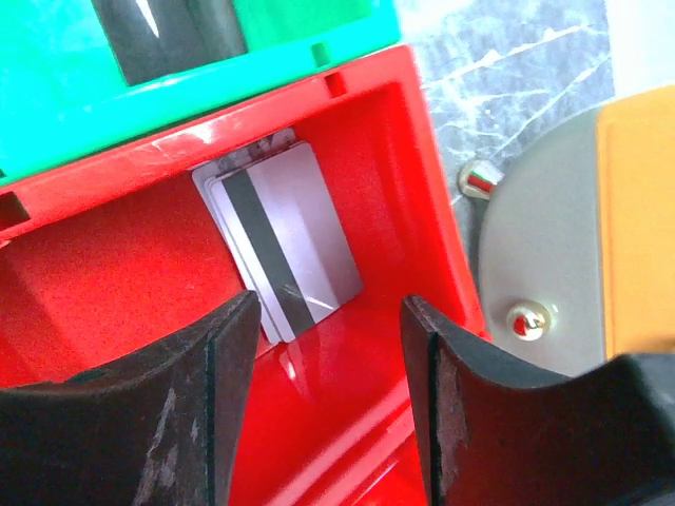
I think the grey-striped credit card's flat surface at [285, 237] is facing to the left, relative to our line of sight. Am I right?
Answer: No.
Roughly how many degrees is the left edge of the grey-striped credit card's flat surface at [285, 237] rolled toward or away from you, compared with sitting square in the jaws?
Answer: 32 degrees toward me.
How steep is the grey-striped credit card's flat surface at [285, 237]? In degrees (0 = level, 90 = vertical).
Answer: 2 degrees.
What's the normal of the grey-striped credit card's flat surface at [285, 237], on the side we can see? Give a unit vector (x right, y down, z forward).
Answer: [0.51, 0.14, -0.85]
